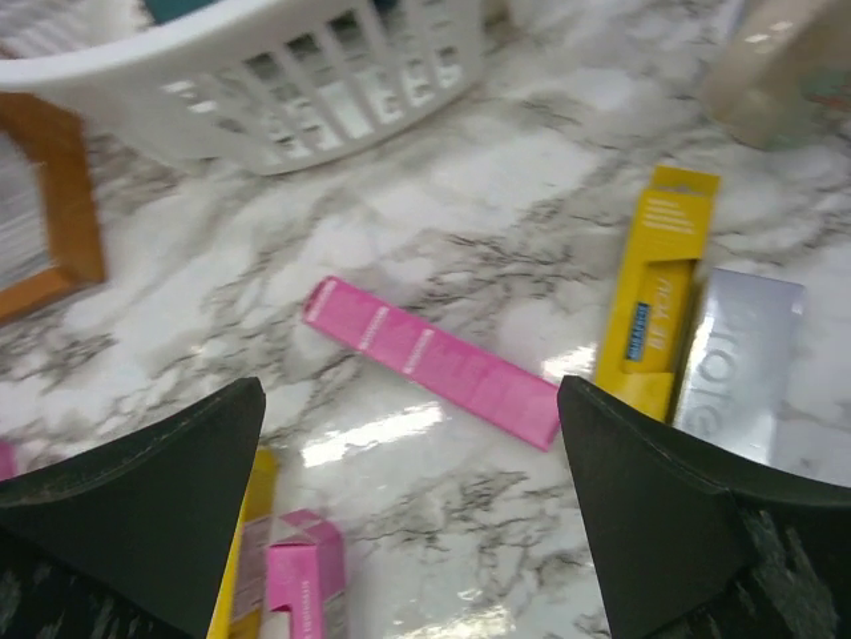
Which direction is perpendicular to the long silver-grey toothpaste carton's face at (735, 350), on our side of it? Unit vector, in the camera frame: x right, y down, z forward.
x=-0.14, y=-0.03, z=-0.99
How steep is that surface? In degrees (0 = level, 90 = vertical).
13 deg
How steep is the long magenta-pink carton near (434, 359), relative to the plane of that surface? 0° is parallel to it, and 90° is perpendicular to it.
11 deg
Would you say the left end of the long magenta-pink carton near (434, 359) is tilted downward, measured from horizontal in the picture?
nope
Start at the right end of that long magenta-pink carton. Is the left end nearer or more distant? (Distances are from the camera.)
more distant
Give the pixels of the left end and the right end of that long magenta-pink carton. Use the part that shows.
(312, 292) and (559, 427)
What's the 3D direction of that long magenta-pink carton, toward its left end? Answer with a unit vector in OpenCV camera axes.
x=-0.84, y=-0.43, z=0.33
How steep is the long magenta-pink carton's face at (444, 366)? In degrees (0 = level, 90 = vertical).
2 deg
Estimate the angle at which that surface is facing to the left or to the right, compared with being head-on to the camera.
left by 12 deg
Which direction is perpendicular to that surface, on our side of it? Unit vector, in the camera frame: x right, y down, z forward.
x=-0.24, y=-0.25, z=-0.94
